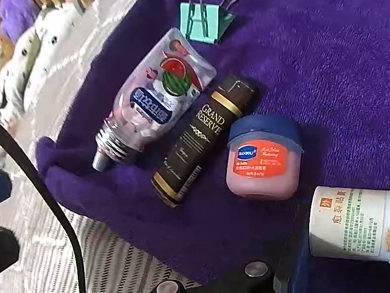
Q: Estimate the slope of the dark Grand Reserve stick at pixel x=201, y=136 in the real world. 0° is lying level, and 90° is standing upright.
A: 1 deg
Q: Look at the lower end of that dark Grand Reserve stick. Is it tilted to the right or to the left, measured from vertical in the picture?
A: to the left
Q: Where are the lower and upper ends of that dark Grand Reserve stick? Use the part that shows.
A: x=162, y=201 and x=246, y=74
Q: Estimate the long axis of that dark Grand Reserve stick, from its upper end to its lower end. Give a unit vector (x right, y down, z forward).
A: (-0.56, 0.83, 0.01)
